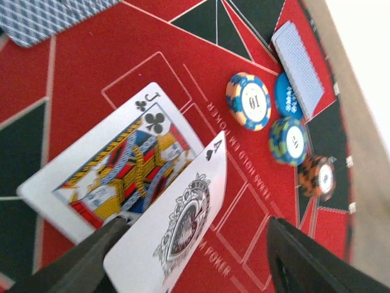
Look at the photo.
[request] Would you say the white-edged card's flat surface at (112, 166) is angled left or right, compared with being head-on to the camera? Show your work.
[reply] Normal (right, down, forward): [0.60, -0.09, -0.79]
Result: Right.
